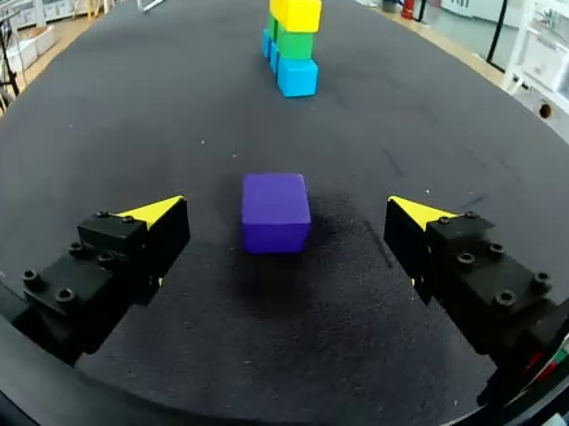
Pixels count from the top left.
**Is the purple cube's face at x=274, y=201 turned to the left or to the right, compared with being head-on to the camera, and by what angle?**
4 degrees right.

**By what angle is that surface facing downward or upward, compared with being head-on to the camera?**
36 degrees up.

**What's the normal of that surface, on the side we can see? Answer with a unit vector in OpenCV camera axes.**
[0.08, -0.55, -0.83]

